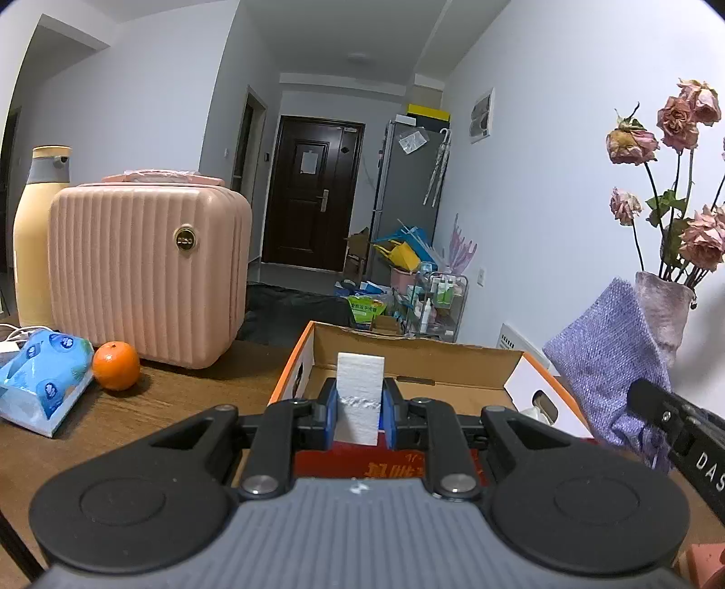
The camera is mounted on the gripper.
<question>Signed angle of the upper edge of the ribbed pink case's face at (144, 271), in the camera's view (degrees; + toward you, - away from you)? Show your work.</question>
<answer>Normal (right, down, forward): [0.08, 0.26, -0.96]
Result: 13</answer>
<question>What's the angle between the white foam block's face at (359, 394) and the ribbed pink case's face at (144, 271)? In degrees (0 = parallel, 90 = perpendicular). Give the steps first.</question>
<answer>Normal (right, down, forward): [-0.07, -0.13, -0.99]
Other normal: [0.08, 0.26, -0.96]
Result: 25 degrees</answer>
